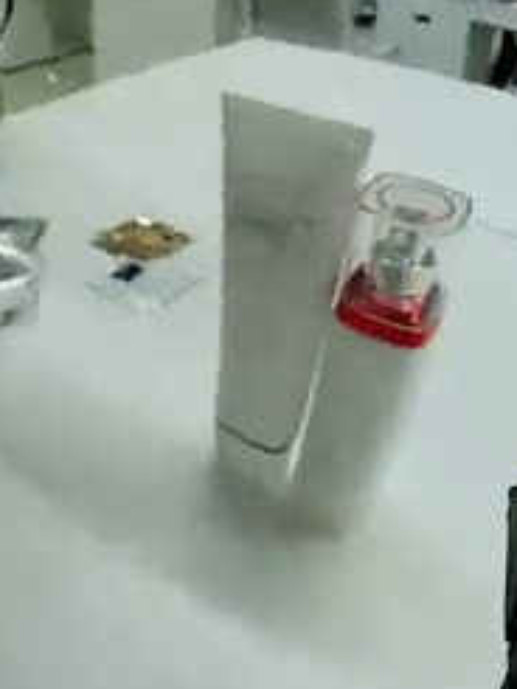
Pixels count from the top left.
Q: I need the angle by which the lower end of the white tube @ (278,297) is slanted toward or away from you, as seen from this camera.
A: Away by 34°
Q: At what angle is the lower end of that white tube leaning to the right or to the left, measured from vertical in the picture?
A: Left by 8°
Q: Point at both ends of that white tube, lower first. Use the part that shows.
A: (247,493) and (299,99)
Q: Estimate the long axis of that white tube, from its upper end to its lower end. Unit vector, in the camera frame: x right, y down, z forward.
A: (-0.10, 0.81, 0.57)
